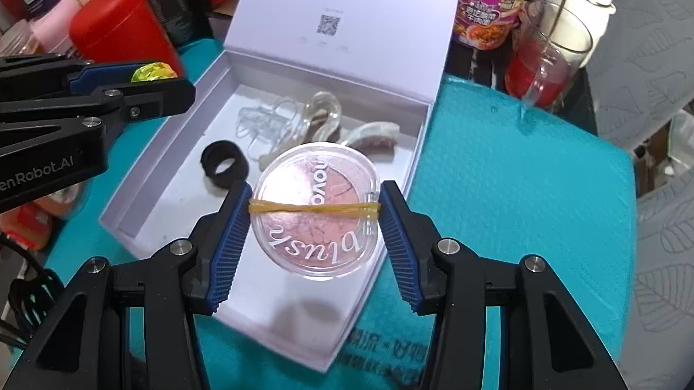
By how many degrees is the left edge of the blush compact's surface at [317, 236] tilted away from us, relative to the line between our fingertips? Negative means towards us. 2
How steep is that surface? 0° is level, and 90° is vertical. 8°
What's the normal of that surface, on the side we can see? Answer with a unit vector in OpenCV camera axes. [0.07, -0.24, -0.97]
